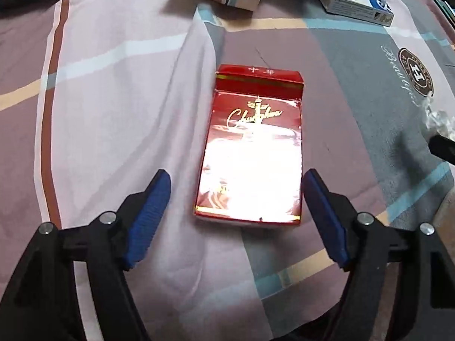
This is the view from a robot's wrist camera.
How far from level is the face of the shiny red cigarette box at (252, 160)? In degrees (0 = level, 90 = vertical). 8°.
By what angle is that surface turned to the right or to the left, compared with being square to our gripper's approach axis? 4° to the right.
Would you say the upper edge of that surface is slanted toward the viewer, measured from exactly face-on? No.
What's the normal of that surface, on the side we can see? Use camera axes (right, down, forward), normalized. (0.03, -0.22, -0.98)
